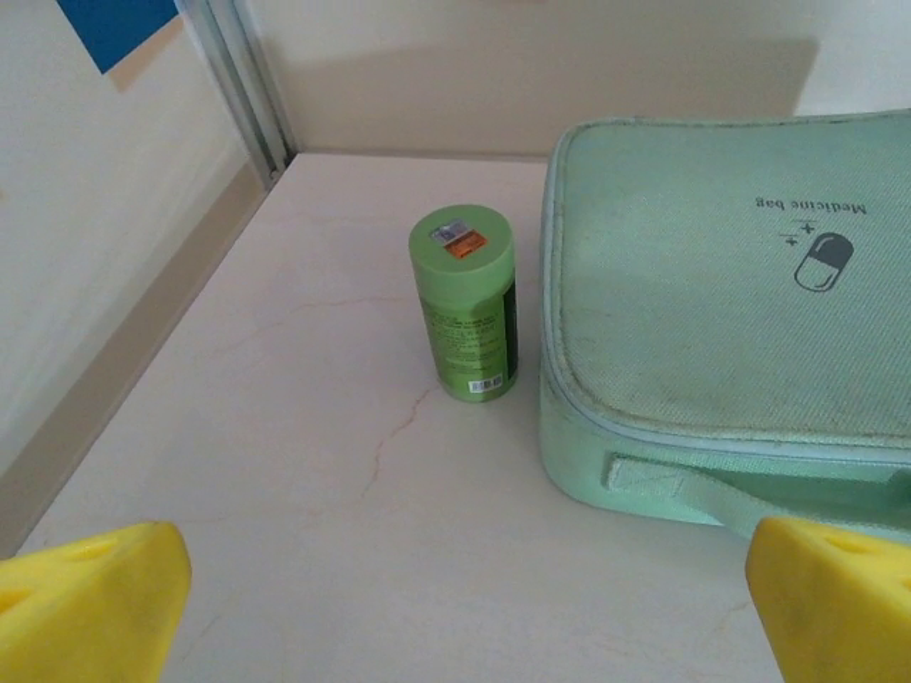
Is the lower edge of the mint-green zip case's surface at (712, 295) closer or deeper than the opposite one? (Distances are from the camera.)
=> Closer.
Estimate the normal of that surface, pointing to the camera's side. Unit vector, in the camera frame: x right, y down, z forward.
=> x=-0.09, y=-0.61, z=-0.78
